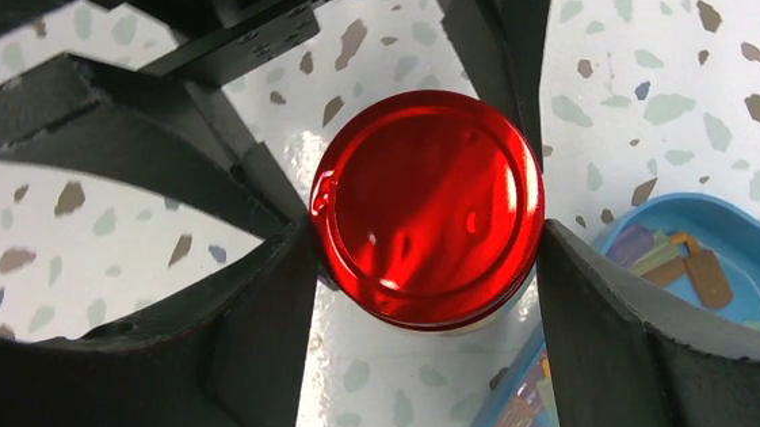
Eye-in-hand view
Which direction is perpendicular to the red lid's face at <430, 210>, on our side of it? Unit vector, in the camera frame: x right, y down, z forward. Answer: [-0.19, -0.19, -0.96]
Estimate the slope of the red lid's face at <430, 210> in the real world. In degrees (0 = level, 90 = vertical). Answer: 4 degrees
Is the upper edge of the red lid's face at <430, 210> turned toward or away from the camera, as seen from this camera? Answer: away
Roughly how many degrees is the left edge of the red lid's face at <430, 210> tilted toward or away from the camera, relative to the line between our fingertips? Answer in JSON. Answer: {"direction": "away", "degrees": 5}
